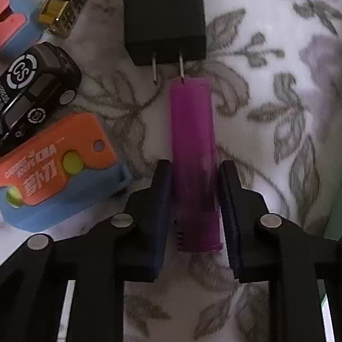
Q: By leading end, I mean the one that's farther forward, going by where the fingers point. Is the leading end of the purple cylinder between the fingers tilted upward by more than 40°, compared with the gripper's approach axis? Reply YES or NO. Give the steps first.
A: Ends: upper <191, 77>; lower <196, 253>
Axis, lower to upper (right, down, forward): x=-0.02, y=-1.00, z=0.02
Fingers: x=0.07, y=-0.50, z=0.86
Result: YES
